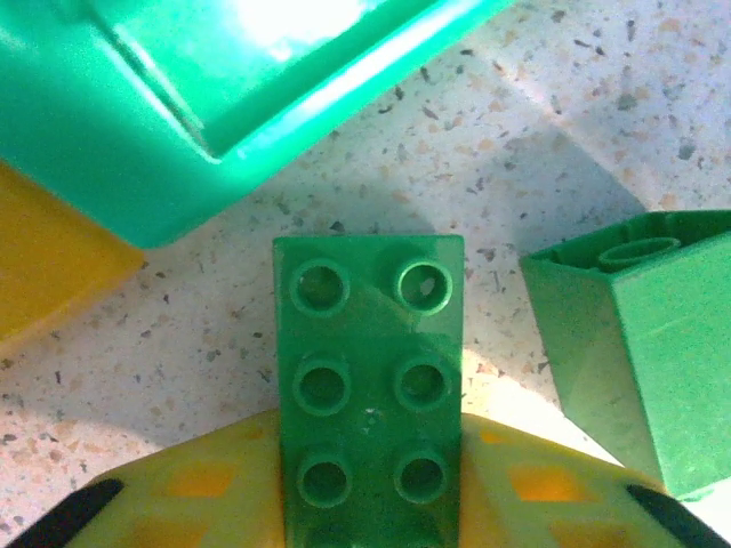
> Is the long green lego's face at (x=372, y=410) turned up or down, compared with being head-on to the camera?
Down.
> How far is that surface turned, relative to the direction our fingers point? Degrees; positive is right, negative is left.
5
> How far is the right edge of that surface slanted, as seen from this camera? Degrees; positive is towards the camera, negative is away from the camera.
-5
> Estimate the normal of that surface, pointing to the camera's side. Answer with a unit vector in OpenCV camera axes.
x=0.06, y=0.11, z=-0.99
